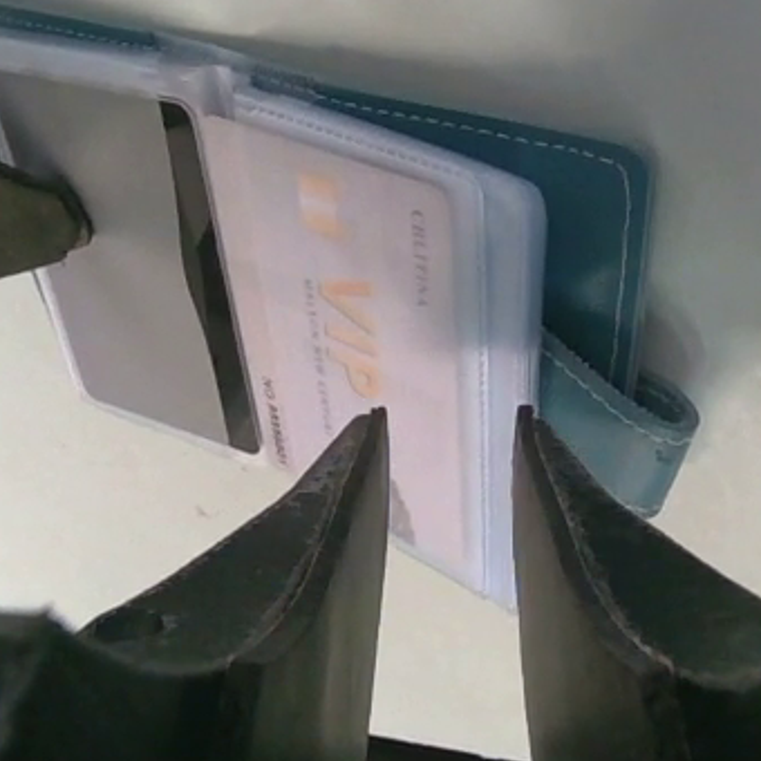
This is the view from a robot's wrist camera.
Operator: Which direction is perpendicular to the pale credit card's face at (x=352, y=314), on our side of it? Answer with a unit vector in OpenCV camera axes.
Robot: [-0.60, 0.51, -0.62]
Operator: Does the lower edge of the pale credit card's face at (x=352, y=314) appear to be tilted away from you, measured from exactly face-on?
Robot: Yes
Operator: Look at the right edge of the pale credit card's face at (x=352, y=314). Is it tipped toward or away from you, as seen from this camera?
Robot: Toward
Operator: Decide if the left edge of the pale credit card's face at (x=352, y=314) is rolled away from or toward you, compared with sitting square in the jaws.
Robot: Away
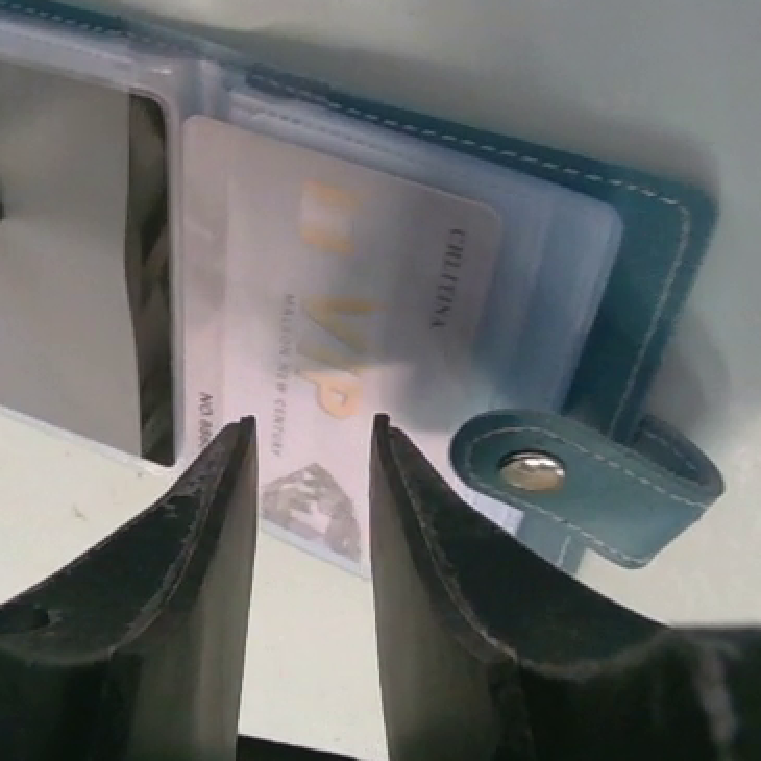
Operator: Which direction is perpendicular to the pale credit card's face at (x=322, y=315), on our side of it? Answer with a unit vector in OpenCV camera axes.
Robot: [-0.40, 0.53, -0.74]
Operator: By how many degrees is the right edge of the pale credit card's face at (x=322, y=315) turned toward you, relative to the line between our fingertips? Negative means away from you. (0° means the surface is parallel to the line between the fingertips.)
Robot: 27
